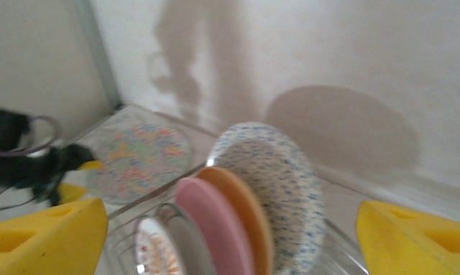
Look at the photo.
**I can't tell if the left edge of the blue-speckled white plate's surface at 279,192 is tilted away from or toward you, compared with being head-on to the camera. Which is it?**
away

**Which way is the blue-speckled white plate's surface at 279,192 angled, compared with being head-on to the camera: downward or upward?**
down

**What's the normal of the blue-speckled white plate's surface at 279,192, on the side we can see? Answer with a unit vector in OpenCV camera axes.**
[-0.76, 0.07, -0.64]

